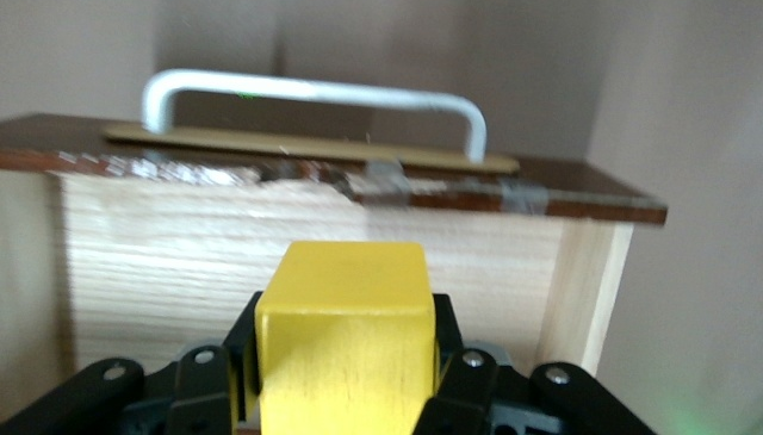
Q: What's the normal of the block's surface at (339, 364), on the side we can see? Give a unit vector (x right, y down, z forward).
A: [0.01, 0.26, -0.97]
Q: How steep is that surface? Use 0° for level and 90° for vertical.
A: 10°.
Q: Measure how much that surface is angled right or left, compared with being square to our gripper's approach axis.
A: Right by 1°.
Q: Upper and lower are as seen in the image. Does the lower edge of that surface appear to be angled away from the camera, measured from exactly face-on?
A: Yes.
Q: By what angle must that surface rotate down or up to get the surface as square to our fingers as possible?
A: 0°.
